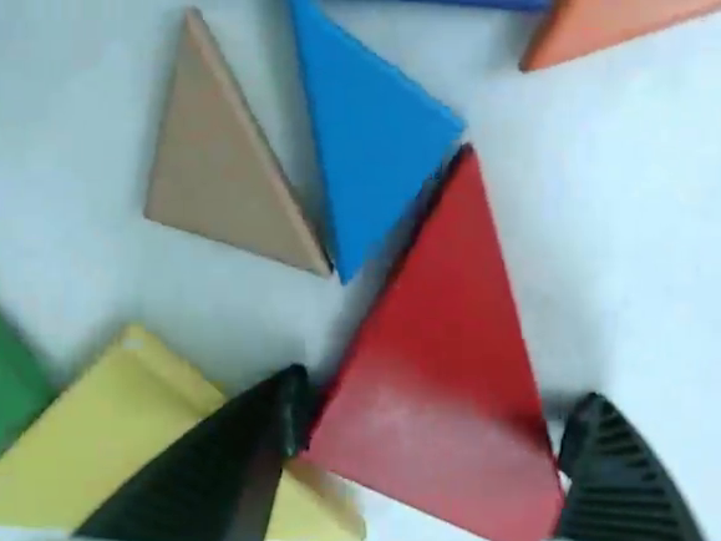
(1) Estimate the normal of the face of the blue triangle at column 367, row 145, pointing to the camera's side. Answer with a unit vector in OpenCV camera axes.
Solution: (-0.07, 0.42, -0.91)
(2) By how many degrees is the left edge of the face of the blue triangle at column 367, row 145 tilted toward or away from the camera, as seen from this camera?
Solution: away by 3 deg
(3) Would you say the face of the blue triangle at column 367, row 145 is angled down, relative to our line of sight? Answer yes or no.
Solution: yes
